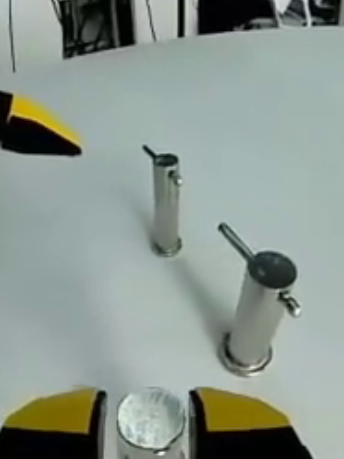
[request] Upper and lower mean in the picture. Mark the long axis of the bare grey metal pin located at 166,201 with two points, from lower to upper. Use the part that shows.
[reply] 165,256 and 166,146
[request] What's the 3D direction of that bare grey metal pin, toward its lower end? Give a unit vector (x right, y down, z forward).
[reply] x=-0.02, y=0.74, z=0.67
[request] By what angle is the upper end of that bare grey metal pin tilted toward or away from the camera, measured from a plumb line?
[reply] Away from the camera by 1 degree
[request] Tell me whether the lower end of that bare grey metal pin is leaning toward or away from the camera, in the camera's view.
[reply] Away from the camera
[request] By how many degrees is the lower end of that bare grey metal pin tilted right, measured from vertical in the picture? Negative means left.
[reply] -1
